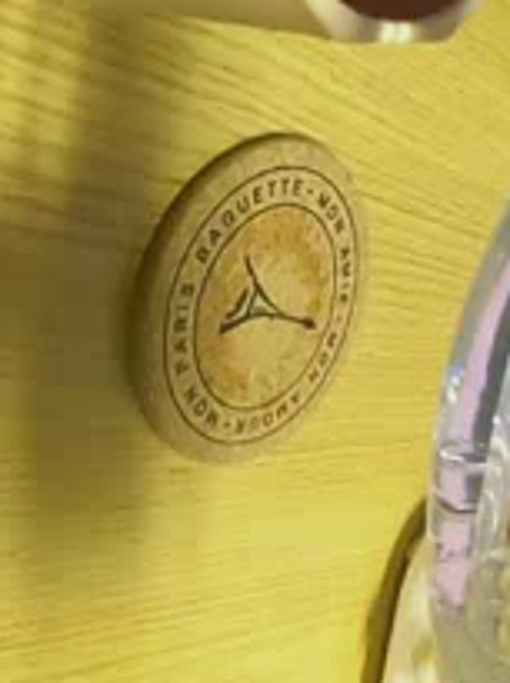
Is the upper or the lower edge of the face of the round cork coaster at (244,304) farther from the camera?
Lower

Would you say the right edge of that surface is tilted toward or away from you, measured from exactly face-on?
Away

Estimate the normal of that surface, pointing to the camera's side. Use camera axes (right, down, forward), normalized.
x=0.75, y=0.15, z=-0.64

